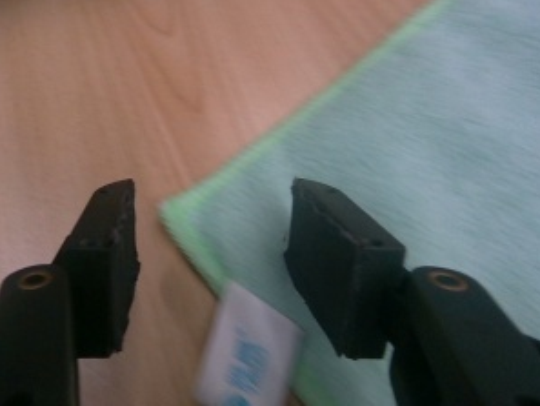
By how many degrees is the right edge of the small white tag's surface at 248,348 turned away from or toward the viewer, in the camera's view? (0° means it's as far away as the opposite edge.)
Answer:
away by 1°
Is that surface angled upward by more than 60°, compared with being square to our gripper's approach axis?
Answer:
no
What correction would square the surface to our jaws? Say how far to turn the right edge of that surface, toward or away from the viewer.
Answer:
turn it away from the viewer by 8°
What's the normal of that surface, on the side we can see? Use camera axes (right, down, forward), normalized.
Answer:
(0.07, -0.37, -0.93)
